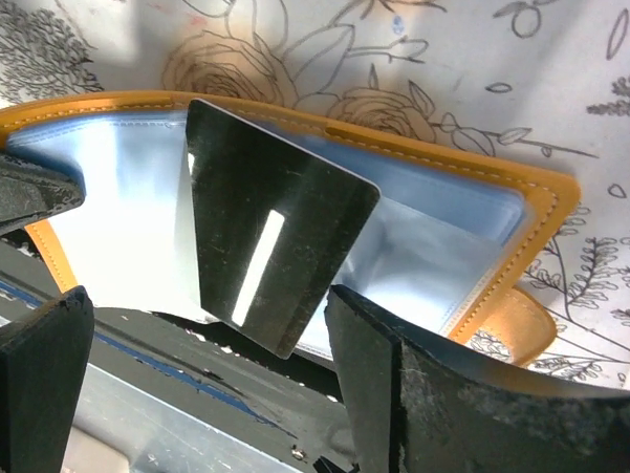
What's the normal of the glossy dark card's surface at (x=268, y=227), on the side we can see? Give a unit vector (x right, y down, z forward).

[-0.32, 0.55, -0.77]

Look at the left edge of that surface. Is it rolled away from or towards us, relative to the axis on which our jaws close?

Away

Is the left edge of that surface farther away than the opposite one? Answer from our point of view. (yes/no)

Yes

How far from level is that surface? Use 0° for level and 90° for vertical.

9 deg

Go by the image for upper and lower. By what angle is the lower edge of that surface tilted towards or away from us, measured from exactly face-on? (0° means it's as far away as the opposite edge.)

36 deg away

